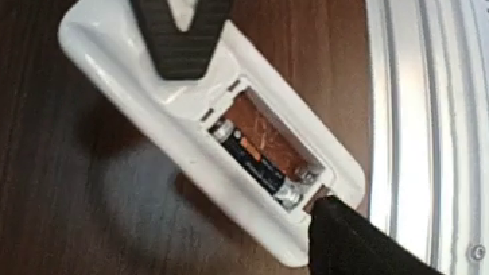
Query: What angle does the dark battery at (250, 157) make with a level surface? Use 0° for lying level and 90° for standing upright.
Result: 30°
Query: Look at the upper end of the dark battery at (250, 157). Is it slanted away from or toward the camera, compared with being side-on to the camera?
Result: toward
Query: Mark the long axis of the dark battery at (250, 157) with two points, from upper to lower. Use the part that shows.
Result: (216, 123) and (284, 191)
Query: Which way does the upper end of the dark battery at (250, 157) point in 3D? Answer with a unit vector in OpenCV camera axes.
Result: [-0.65, -0.67, -0.35]
